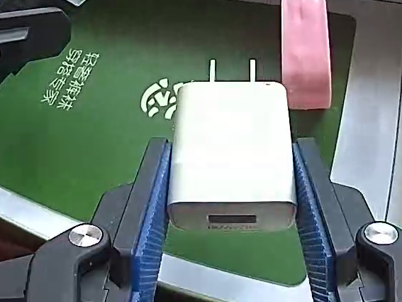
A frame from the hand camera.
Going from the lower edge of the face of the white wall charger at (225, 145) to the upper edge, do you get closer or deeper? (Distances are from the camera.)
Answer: deeper
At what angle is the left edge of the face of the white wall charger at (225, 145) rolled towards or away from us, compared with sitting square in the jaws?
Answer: away from us by 1°
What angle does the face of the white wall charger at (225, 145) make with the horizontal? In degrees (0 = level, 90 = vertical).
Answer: 7°
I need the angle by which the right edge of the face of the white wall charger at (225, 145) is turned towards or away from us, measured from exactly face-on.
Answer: towards us by 1°
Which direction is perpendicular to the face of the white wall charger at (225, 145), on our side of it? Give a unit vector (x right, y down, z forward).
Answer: [-0.06, -0.48, -0.87]
